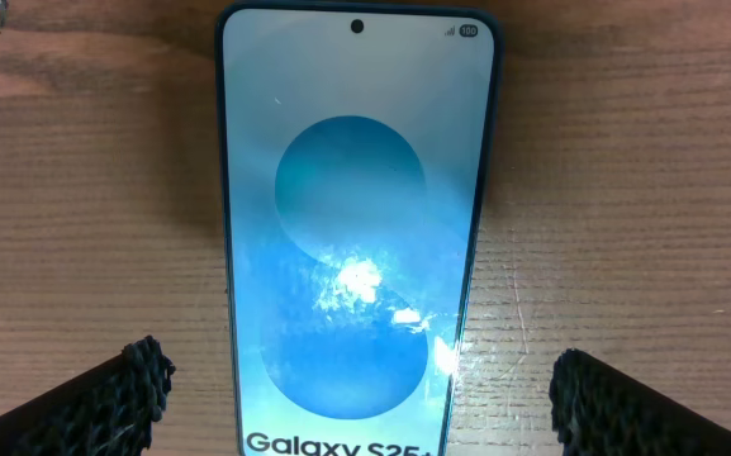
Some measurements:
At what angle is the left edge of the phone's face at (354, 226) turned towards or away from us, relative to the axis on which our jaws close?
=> 2 degrees away from us.
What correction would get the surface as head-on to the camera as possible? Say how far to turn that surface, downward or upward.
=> Turn it 18 degrees upward.
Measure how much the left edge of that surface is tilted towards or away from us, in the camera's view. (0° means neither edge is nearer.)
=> 3 degrees away from us.
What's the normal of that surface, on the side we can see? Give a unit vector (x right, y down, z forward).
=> [-0.03, 0.31, -0.95]
